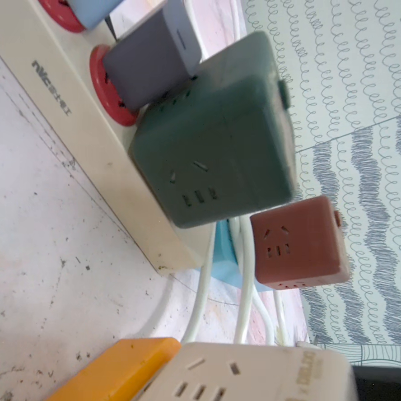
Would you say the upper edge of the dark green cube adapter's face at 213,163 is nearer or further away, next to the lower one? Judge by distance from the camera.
Nearer

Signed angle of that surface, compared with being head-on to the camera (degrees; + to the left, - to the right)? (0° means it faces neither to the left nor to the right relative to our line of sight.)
6

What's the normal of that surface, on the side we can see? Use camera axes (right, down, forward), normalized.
x=-0.13, y=0.63, z=-0.76

